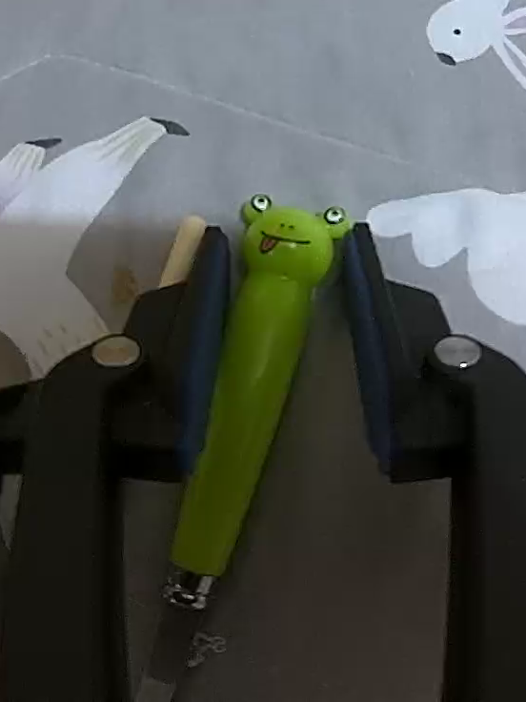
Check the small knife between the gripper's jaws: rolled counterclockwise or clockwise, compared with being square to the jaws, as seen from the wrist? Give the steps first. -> Ends: upper column 302, row 199; lower column 183, row 612
Axis, lower to upper (right, down, forward): x=0.26, y=-0.96, z=0.07
Fingers: x=0.03, y=-0.65, z=0.76
Result: CW
